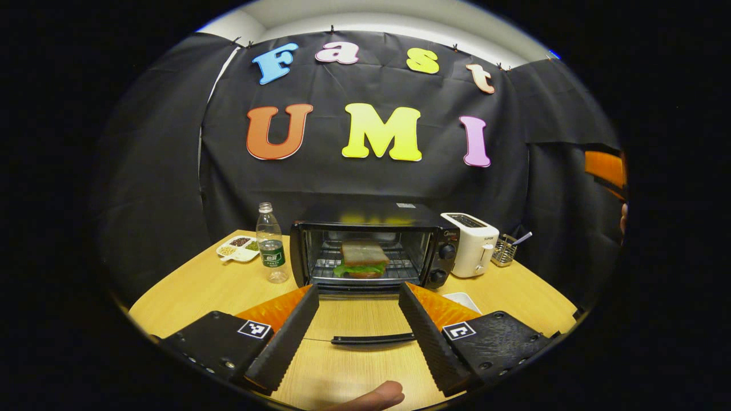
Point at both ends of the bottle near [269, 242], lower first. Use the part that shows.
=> [279, 283] and [264, 202]
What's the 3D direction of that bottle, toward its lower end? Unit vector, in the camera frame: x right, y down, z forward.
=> [0.02, 0.99, 0.10]
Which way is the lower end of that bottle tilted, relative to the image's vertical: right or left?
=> right
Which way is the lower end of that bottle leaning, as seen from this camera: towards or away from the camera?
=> away from the camera
